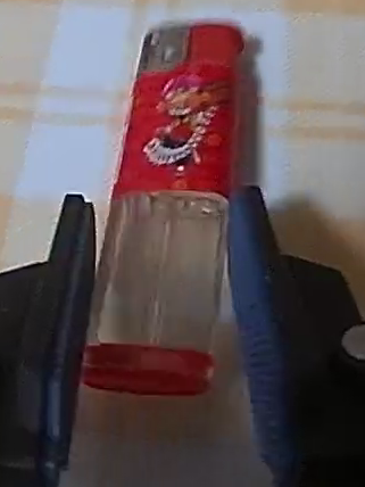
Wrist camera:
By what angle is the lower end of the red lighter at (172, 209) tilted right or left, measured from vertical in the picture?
left by 9 deg
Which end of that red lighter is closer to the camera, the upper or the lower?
the lower end
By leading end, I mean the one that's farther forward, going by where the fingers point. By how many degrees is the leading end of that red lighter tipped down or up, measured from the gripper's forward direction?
up by 39 deg
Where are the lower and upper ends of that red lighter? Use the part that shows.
(141, 396) and (201, 20)
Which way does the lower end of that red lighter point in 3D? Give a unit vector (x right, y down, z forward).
x=-0.14, y=0.93, z=-0.34
